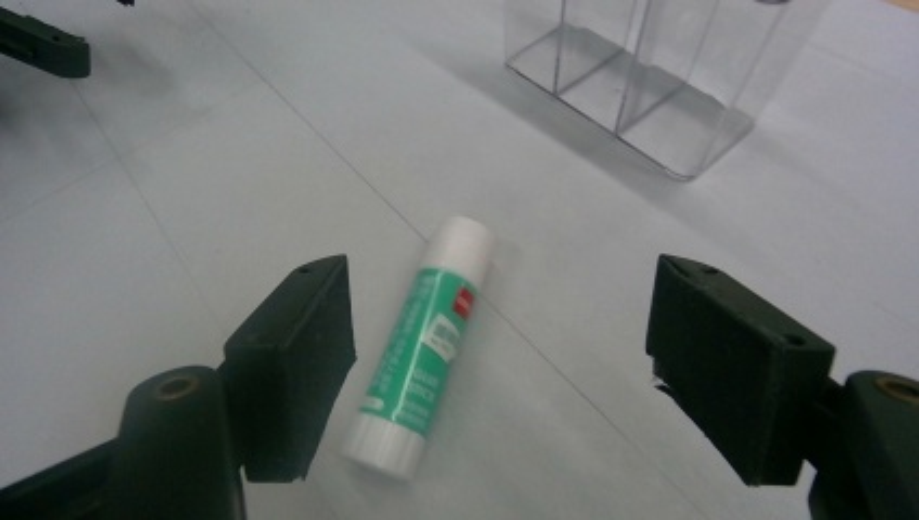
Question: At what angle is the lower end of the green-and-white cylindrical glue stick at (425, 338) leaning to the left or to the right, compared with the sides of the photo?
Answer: 22 deg to the left

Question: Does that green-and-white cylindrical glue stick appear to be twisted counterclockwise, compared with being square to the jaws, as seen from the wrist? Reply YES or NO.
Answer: NO

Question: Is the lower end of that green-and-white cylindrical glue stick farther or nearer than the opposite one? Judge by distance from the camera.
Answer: nearer

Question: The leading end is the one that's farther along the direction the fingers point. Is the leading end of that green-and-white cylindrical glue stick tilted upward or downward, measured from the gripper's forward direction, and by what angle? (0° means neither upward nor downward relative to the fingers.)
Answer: 43 deg upward

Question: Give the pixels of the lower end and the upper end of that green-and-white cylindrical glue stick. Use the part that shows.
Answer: (374, 468) and (472, 220)

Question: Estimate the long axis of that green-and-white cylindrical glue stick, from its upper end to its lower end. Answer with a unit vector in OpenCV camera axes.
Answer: x=-0.32, y=0.83, z=-0.46

